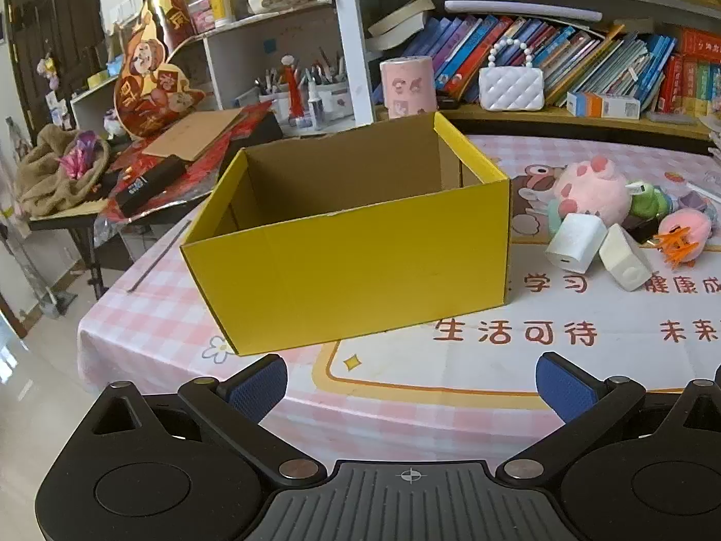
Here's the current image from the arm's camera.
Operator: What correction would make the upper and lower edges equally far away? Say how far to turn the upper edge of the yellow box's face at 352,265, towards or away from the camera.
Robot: Turn it 36 deg away from the camera.
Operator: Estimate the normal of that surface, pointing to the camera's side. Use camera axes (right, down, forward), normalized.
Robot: (0.08, 0.60, -0.80)
